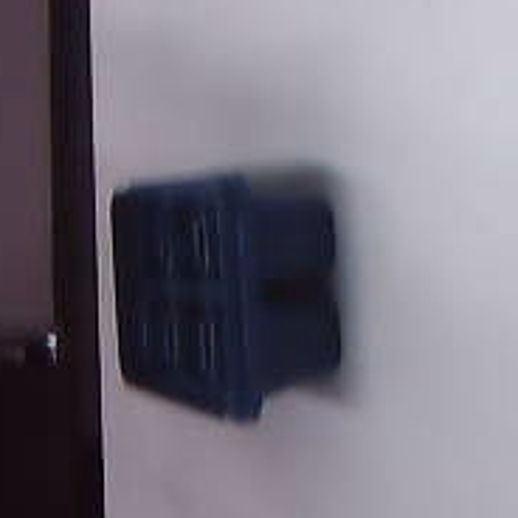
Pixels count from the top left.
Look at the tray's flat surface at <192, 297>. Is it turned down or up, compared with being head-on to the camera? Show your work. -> Normal (right, down, forward): (-0.92, 0.10, -0.38)
Result: down
